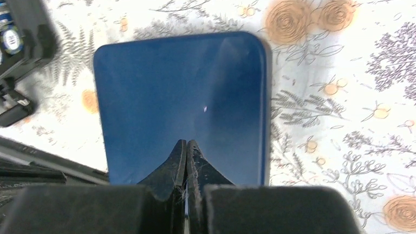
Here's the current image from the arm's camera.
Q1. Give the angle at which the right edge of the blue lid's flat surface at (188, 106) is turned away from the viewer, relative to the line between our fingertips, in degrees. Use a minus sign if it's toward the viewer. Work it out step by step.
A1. Normal (right, down, forward): [-0.29, 0.23, -0.93]
Line between the fingertips: [1.00, -0.01, 0.07]
Result: -21

